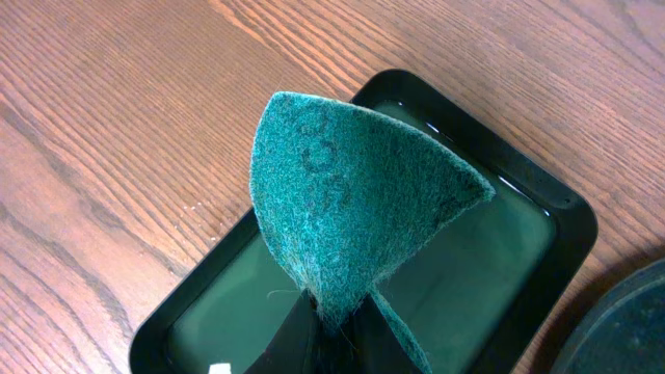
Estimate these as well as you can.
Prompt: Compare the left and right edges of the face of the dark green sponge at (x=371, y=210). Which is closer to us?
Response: The left edge.

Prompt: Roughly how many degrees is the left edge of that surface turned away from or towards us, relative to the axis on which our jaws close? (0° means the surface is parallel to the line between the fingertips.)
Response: Towards us by 8°.

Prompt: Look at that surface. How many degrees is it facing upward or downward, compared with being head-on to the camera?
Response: Upward by 8°.

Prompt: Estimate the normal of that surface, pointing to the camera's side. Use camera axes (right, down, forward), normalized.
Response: x=0.13, y=-0.21, z=-0.97

